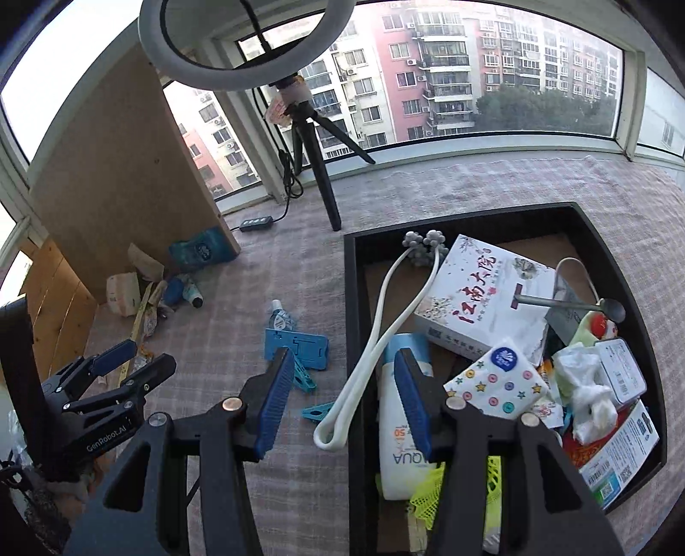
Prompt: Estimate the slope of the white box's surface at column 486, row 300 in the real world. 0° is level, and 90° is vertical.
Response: 8°

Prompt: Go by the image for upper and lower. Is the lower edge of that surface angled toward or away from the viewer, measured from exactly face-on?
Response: toward

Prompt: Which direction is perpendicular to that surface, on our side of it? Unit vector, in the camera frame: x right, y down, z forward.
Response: [-0.20, -0.67, -0.71]

